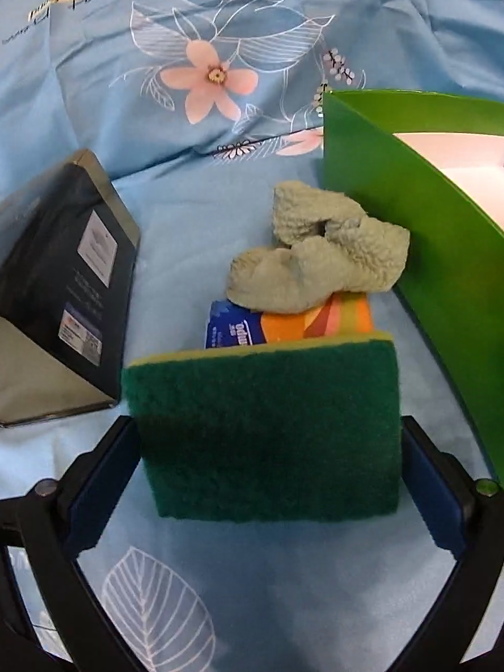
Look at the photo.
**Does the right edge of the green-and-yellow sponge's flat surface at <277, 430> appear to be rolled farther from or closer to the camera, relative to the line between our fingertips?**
closer to the camera

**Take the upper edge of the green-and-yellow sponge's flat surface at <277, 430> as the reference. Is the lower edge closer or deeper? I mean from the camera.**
deeper

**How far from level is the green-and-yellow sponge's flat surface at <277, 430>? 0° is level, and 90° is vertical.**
36 deg

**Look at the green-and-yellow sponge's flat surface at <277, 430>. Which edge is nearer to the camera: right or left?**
the right edge

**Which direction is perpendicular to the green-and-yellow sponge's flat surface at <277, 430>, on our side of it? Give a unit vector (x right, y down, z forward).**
x=-0.22, y=0.10, z=-0.97

